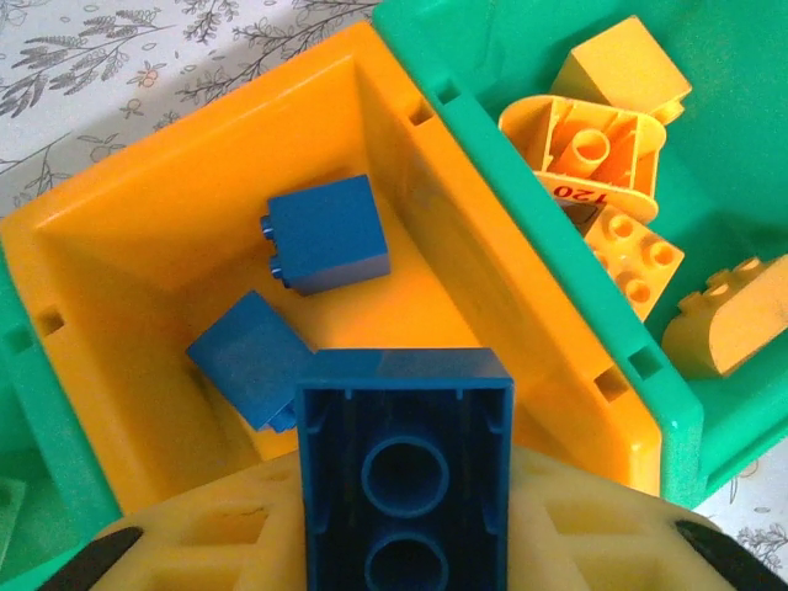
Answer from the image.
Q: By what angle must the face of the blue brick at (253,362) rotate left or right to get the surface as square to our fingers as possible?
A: 0 deg
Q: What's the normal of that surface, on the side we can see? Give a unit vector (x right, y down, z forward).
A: [-0.02, -0.22, -0.97]
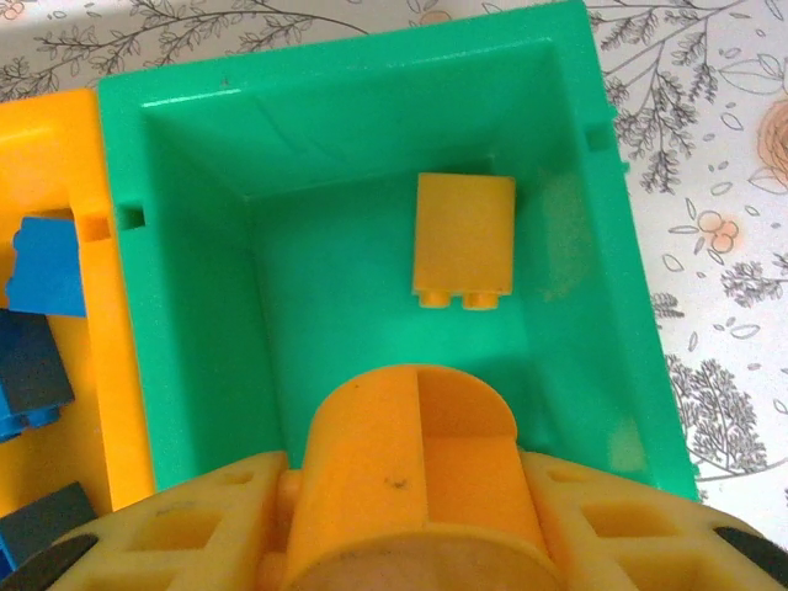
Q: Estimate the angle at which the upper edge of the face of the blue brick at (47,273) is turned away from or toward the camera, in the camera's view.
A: away by 6 deg
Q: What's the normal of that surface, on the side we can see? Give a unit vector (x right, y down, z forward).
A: [-0.03, -0.05, -1.00]
